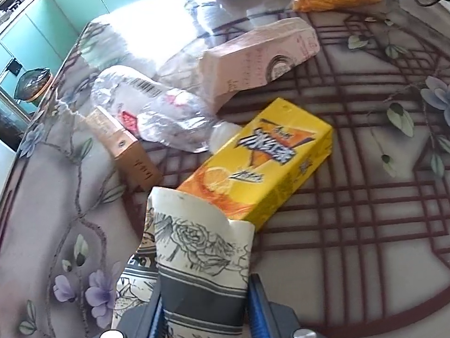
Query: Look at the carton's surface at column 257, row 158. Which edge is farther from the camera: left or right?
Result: Left.
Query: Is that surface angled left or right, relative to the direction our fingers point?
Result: Left.
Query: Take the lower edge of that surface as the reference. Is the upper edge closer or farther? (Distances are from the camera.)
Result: Farther.
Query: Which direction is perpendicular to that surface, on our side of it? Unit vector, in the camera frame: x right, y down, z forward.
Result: [-0.27, -0.53, -0.80]
